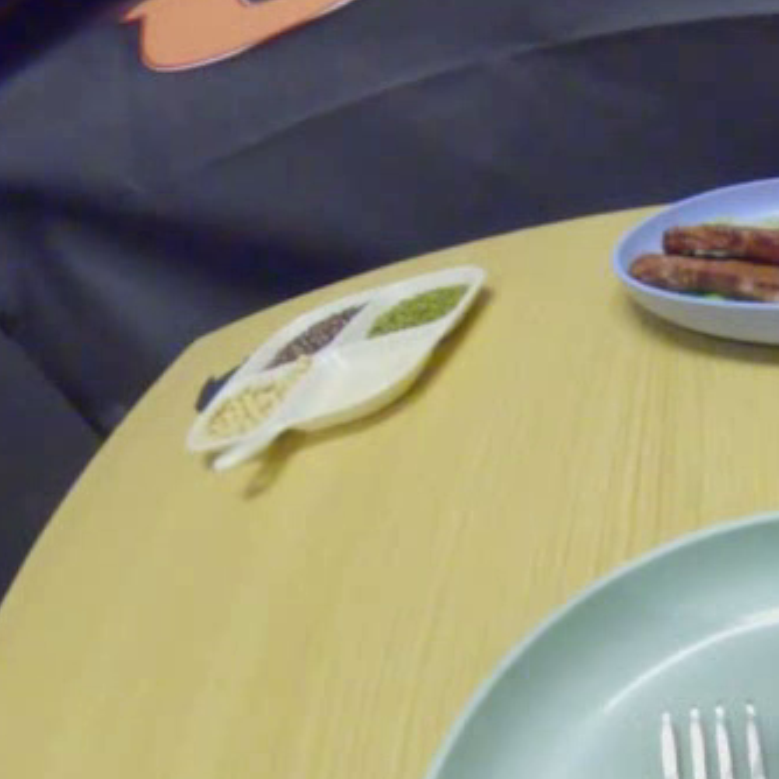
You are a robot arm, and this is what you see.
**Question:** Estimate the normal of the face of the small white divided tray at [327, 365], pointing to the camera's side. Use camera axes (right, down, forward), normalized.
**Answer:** x=-0.42, y=-0.78, z=-0.46

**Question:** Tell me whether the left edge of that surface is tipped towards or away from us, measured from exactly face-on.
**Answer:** Away

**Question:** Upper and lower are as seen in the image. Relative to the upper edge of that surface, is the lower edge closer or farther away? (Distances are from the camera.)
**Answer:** Closer

